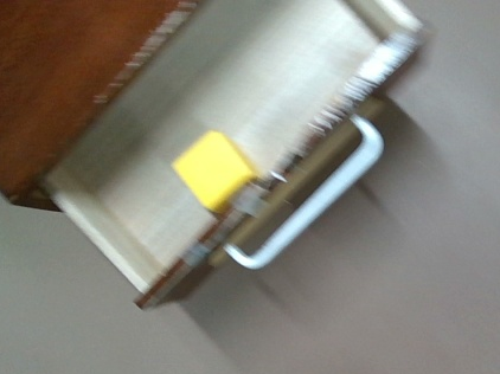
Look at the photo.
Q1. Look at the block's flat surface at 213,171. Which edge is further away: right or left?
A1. Left

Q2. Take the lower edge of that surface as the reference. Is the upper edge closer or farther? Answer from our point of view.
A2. Farther

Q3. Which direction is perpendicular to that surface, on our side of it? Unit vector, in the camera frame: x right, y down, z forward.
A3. [-0.35, -0.21, -0.92]

